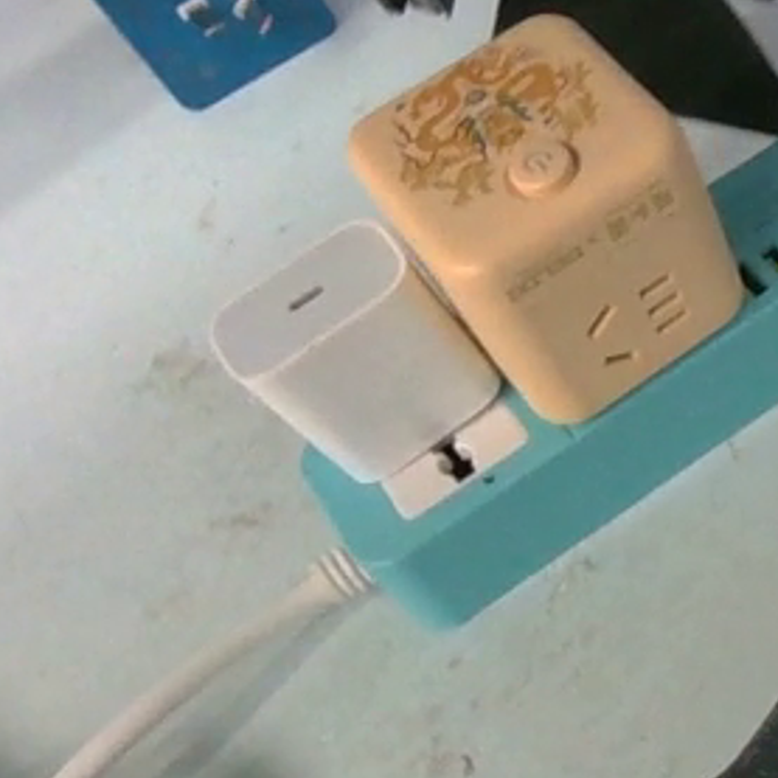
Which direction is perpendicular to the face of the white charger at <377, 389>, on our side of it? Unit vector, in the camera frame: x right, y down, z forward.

x=0.12, y=0.47, z=-0.87

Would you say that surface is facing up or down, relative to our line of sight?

Down.

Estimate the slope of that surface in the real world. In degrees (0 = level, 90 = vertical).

76 degrees.

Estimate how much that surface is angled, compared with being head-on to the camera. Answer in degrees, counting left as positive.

-7

